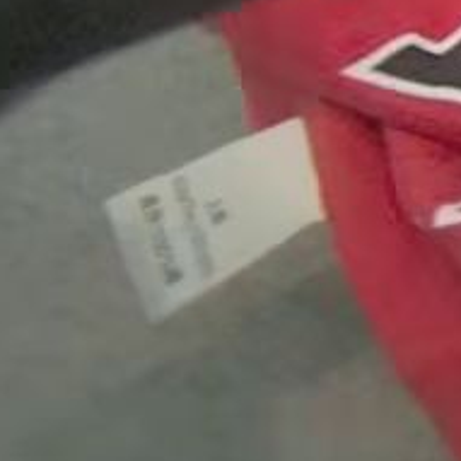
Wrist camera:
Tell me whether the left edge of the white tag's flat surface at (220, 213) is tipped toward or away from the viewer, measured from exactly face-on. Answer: Away.
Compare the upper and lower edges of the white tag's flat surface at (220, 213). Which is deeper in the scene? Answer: Upper.
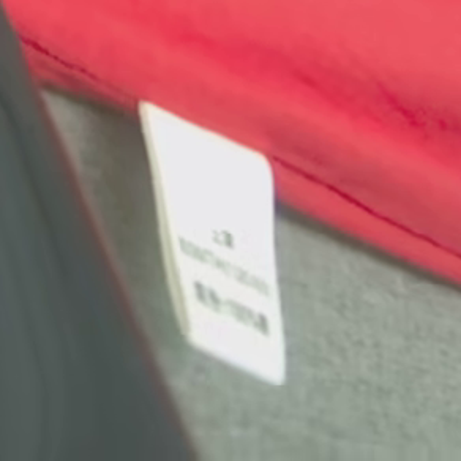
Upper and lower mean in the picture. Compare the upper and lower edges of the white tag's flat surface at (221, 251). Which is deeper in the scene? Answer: Upper.
